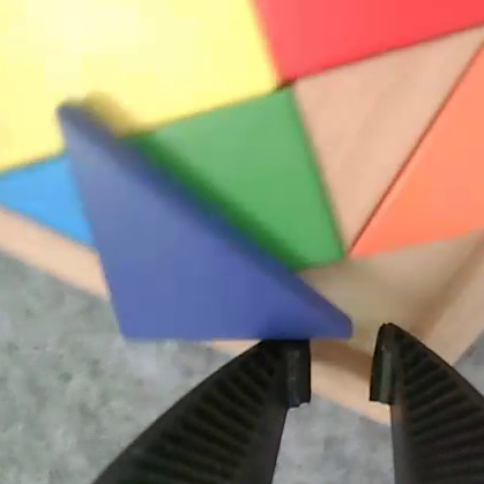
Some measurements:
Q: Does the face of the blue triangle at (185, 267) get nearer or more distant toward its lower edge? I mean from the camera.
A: more distant
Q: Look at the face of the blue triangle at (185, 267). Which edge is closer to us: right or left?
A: right
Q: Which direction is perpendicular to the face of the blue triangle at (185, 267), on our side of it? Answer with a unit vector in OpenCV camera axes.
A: (-0.17, 0.49, -0.85)
